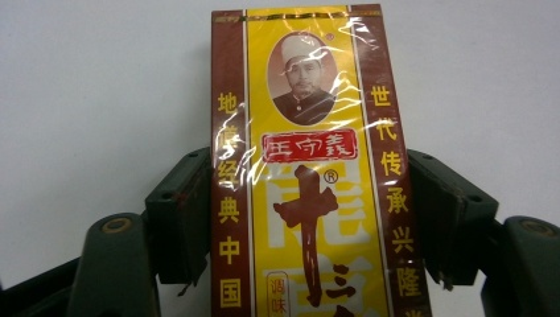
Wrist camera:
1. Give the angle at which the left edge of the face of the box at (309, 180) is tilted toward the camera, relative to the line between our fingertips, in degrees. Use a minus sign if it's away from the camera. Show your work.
Normal (right, down, forward): x=0.01, y=-0.24, z=-0.97
Line between the fingertips: x=1.00, y=0.00, z=0.00
Result: 0
